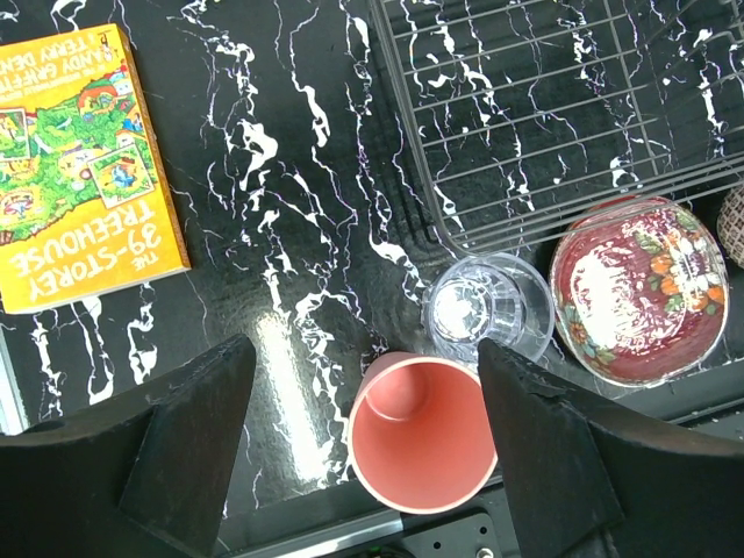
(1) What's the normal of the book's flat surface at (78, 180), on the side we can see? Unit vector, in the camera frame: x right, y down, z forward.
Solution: (0.08, -0.03, -1.00)
